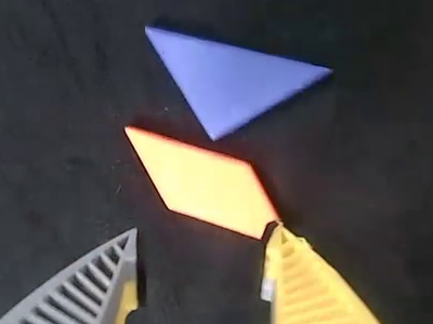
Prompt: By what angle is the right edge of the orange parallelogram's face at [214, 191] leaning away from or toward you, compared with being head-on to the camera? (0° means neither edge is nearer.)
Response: Toward by 5°.

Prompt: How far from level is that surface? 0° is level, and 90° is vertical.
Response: 5°.

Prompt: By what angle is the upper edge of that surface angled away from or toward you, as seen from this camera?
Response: Toward by 20°.

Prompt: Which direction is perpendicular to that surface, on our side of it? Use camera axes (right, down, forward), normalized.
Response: x=-0.08, y=0.28, z=-0.96

